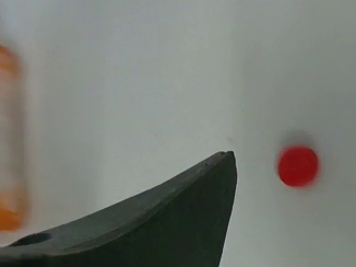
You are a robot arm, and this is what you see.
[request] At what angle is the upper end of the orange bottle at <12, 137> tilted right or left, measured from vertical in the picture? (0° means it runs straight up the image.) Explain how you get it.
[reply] Ends: upper <9, 44>; lower <15, 230>
Result: 2 degrees left
